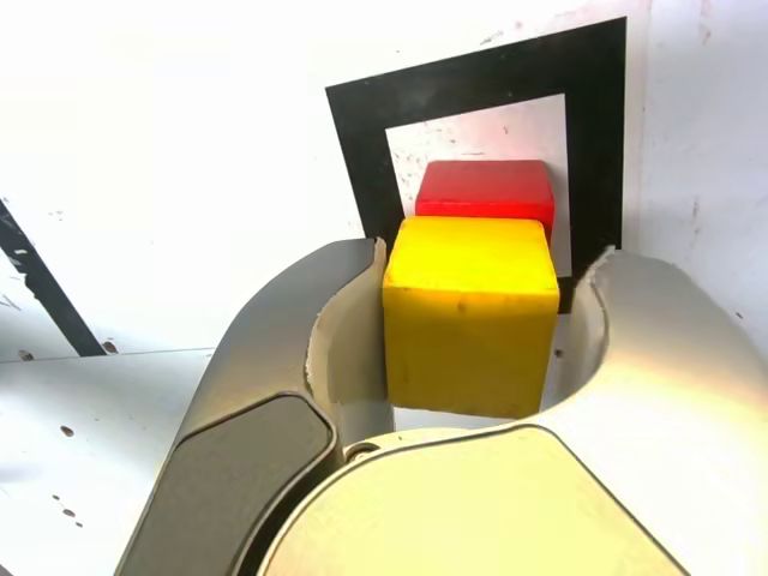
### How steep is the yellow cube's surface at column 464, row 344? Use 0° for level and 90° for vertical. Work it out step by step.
Normal (right, down, forward): x=-0.16, y=0.50, z=-0.85
Up: x=-0.18, y=0.53, z=-0.83
Result: 2°

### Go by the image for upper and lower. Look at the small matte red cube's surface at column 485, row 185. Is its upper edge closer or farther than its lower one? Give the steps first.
Normal (right, down, forward): x=-0.08, y=-0.84, z=-0.54
Result: farther

